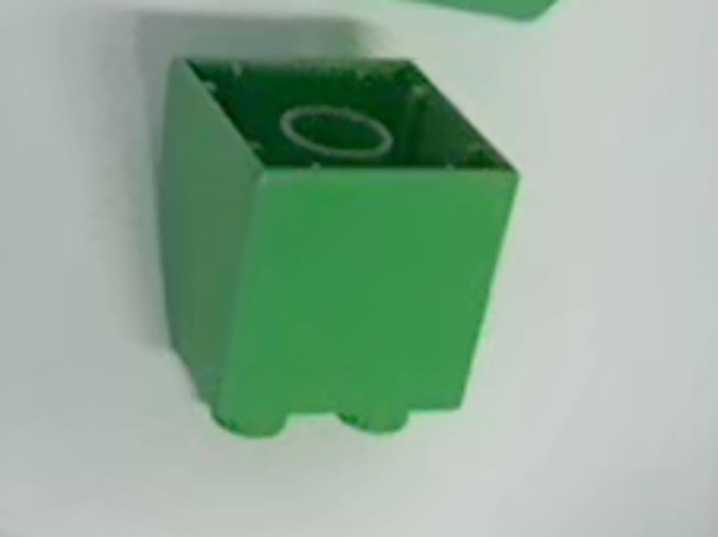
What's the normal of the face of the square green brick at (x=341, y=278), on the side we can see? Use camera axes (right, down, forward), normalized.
[0.34, 0.46, -0.82]
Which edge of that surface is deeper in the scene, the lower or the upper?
lower
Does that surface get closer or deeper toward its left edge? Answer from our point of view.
closer
